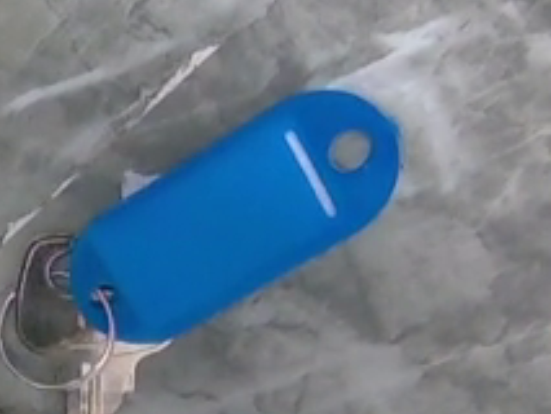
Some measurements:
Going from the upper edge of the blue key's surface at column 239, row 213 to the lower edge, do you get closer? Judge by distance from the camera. no
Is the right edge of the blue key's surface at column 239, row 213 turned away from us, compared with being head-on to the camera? yes
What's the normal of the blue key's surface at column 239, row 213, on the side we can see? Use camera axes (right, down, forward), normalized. (0.30, 0.25, -0.92)
